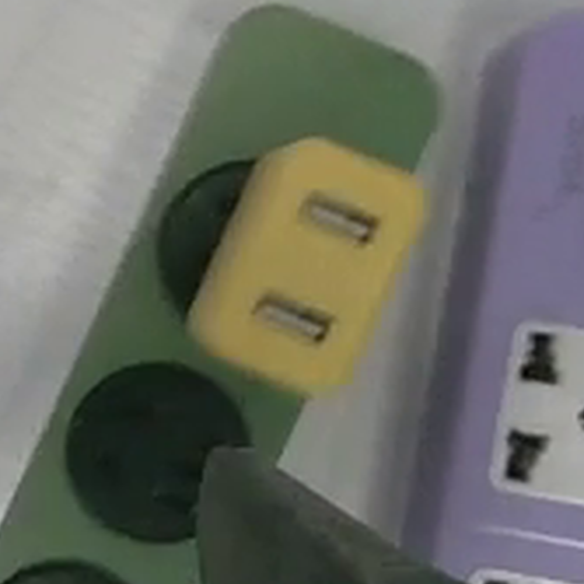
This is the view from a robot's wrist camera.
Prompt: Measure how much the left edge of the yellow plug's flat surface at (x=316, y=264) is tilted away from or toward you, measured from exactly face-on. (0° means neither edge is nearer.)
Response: 8° toward me

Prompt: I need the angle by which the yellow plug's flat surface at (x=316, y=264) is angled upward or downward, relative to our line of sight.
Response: 0°

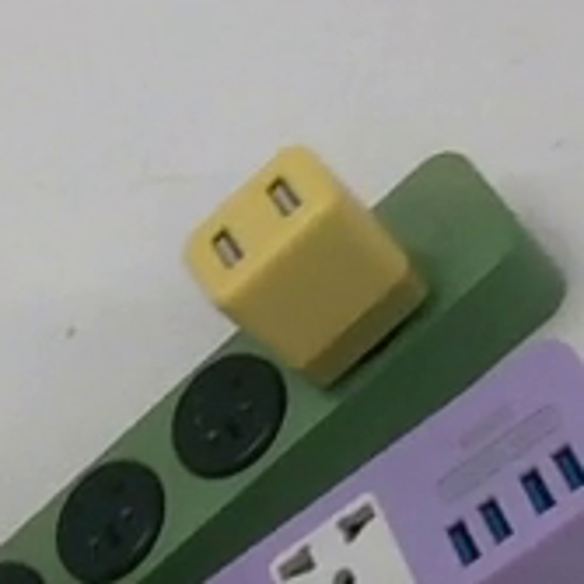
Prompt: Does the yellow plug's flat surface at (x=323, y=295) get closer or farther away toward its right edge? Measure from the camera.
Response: farther away

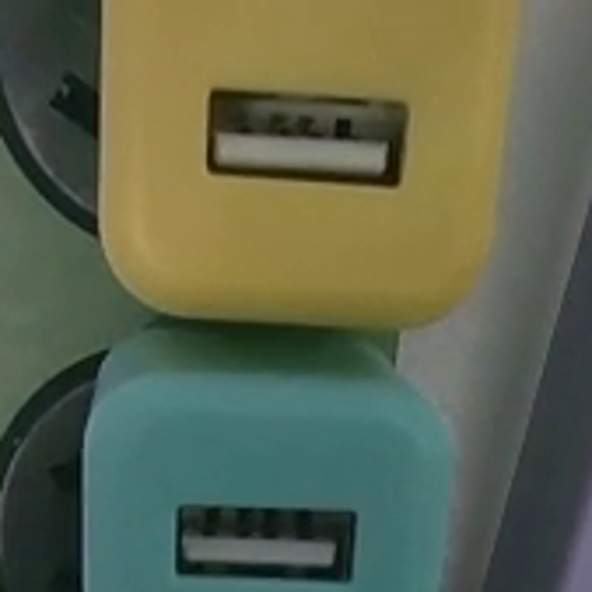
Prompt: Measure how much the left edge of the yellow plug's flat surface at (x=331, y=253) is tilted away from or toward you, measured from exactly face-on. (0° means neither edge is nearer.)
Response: 6° toward me

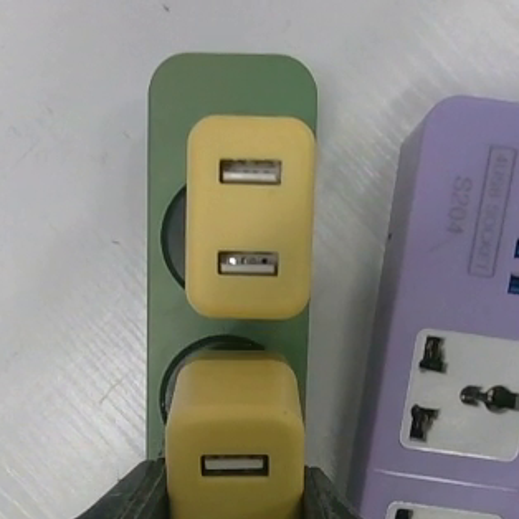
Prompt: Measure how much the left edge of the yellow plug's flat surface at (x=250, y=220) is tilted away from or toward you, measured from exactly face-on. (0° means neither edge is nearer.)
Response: 0°

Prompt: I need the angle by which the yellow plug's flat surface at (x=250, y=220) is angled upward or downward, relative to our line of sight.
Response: 6° upward

